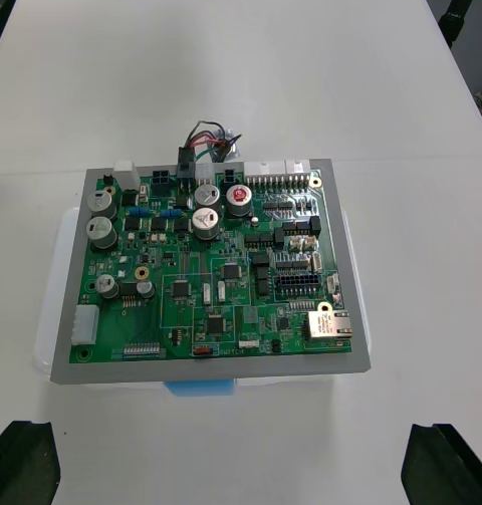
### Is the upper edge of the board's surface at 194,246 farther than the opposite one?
Yes.

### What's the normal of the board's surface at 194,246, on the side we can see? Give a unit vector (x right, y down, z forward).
[-0.02, -0.45, -0.89]

